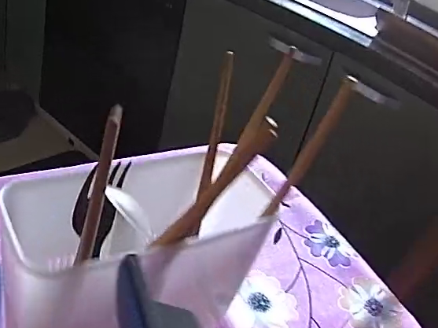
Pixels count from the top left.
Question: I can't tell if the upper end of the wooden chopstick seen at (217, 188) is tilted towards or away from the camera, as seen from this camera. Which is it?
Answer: Towards.

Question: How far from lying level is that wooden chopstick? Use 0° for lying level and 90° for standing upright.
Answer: 66°.

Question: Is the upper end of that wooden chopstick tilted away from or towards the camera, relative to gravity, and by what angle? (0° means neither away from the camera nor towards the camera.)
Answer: Away by 12°.

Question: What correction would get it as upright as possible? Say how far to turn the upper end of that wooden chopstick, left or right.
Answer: Turn it left by 21°.

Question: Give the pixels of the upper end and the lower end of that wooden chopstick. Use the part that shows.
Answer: (272, 120) and (158, 253)

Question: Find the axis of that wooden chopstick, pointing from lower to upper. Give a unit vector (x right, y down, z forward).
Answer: [0.61, -0.72, -0.34]

